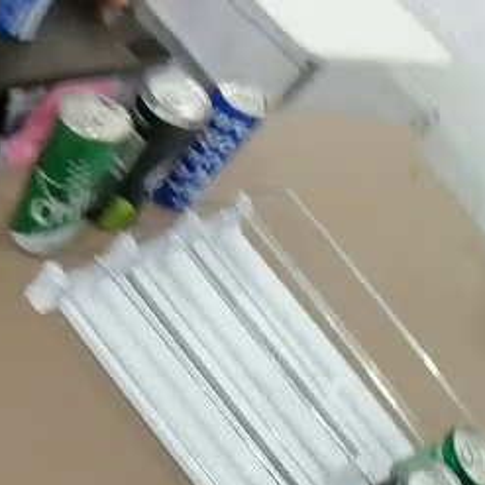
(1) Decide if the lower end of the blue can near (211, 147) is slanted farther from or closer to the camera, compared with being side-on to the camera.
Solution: Farther from the camera.
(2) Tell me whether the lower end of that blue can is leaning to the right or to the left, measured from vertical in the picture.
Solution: To the left.
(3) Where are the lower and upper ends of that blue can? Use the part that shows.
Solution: (169, 210) and (255, 85)
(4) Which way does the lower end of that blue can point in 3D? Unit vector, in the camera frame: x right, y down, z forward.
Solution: (-0.50, 0.64, 0.58)
